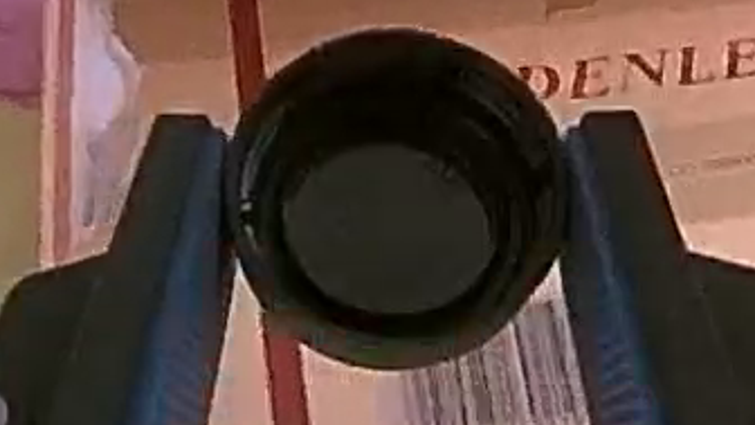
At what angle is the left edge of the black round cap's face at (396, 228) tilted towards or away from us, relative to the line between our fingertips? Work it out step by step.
Normal (right, down, forward): (0.00, -0.03, -1.00)
Line between the fingertips: (1.00, 0.00, 0.00)
Result: 0 degrees
